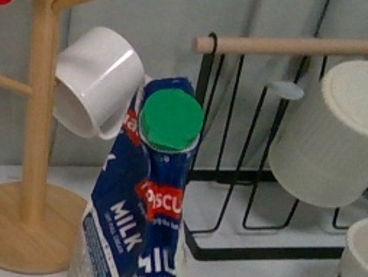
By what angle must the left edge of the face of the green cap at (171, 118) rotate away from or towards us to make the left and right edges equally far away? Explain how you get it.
Normal (right, down, forward): [0.23, -0.46, -0.86]
Result: Turn it away from us by 14°
